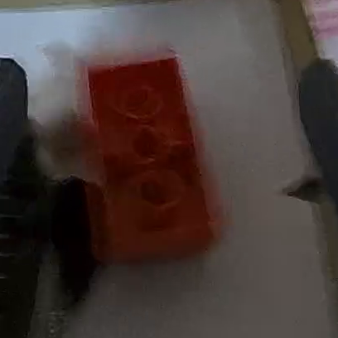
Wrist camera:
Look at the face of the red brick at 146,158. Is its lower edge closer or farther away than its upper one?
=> closer
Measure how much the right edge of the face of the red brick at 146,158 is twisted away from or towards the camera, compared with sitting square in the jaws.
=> 5 degrees towards the camera
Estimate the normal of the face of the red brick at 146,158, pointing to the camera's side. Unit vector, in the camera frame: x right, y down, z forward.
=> [-0.08, -0.43, -0.90]
